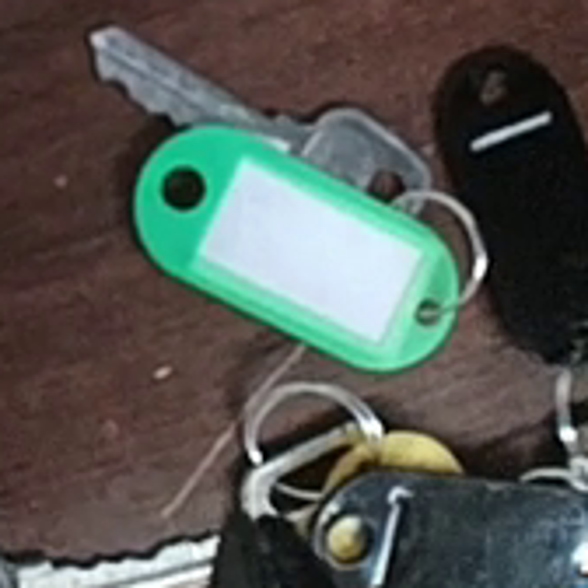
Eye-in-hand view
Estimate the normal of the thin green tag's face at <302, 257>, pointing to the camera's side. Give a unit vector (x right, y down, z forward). [0.21, 0.00, -0.98]
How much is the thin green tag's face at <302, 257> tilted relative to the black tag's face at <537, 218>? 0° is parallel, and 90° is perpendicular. 3°
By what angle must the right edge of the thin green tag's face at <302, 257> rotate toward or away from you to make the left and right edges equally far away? Turn it 12° toward me
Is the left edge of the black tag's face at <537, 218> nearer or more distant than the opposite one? Nearer
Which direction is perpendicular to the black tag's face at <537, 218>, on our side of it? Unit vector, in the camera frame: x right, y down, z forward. [0.18, -0.05, -0.98]
